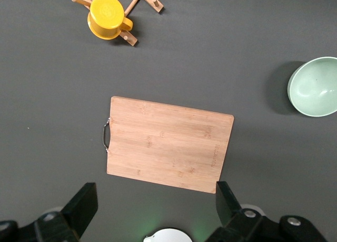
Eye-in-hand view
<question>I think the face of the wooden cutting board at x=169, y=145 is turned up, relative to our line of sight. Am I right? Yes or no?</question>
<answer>No.</answer>
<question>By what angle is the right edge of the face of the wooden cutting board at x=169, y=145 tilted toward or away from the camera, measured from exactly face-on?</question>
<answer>Toward by 7°.</answer>
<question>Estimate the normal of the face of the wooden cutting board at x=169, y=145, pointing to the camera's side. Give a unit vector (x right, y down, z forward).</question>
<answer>x=-0.11, y=0.27, z=-0.96</answer>
